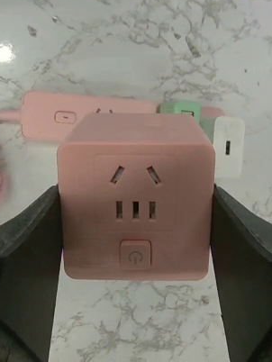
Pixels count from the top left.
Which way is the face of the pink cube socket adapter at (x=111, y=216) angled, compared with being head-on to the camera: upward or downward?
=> Down.
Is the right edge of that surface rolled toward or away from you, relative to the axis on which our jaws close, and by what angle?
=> 0°.
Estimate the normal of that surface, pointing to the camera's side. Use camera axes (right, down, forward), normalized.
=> [-0.02, 0.17, -0.98]
